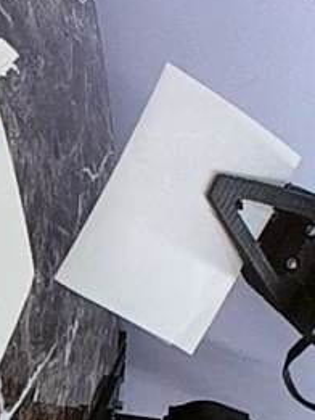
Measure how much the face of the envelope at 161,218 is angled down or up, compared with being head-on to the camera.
Down by 16°
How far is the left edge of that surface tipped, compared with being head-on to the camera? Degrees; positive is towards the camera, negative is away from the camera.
17
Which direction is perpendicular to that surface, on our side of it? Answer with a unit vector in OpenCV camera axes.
(0.28, 0.25, -0.93)
